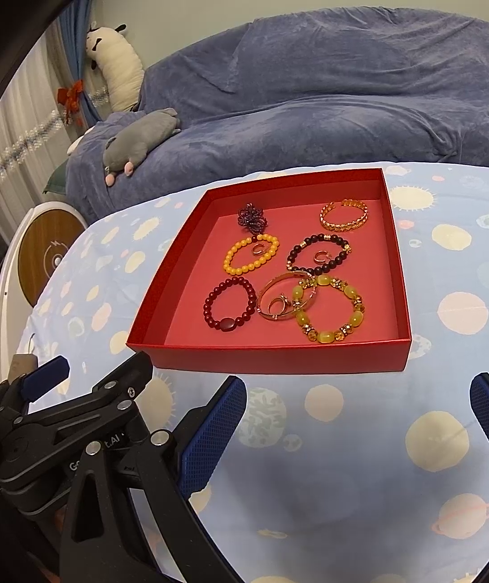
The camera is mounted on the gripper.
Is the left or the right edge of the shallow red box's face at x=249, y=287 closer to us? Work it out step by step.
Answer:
Normal (right, down, forward): x=-0.37, y=-0.62, z=-0.69
Result: The right edge.
